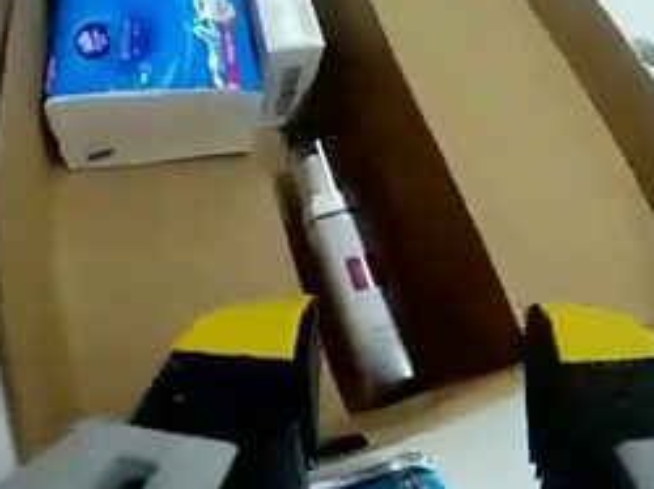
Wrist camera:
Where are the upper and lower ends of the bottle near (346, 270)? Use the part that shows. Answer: (305, 146) and (392, 392)
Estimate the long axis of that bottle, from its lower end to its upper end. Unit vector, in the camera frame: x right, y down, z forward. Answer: x=-0.28, y=-0.89, z=0.36
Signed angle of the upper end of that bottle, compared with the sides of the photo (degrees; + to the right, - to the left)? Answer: -20
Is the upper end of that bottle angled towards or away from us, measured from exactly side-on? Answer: Away.
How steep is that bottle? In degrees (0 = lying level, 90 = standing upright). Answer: 2°.
